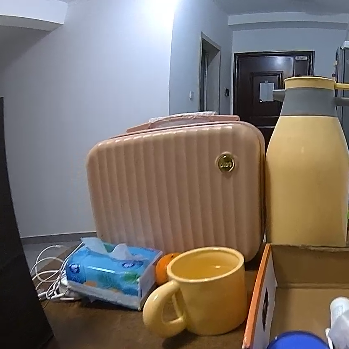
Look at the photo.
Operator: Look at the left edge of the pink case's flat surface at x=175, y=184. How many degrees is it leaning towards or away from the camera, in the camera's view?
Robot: Away by 20 degrees
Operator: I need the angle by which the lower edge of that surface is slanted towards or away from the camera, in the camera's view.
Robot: Away by 11 degrees
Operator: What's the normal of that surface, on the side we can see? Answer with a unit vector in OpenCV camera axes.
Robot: x=-0.34, y=0.15, z=-0.93
